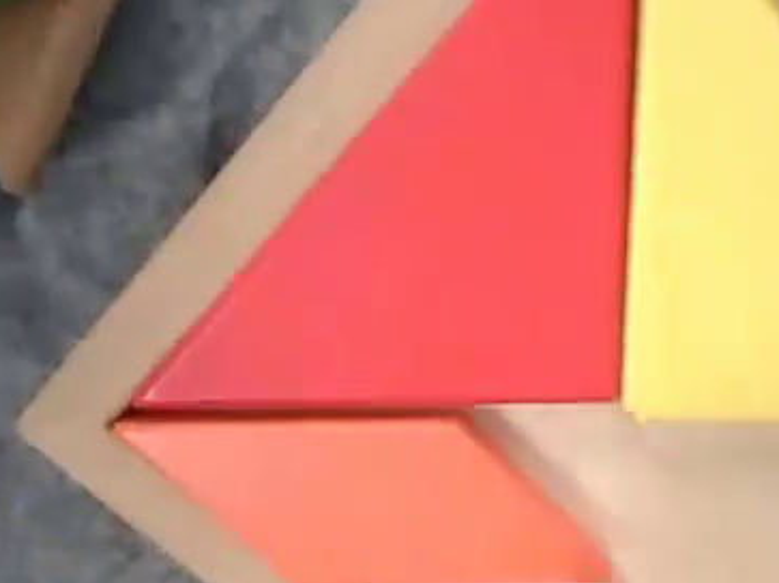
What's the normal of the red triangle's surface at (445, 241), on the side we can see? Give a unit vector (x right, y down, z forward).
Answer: [-0.16, 0.07, -0.98]
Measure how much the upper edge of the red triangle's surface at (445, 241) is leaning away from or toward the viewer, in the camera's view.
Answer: 1° toward.
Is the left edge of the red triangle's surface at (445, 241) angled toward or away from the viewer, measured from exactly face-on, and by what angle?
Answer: 6° away.
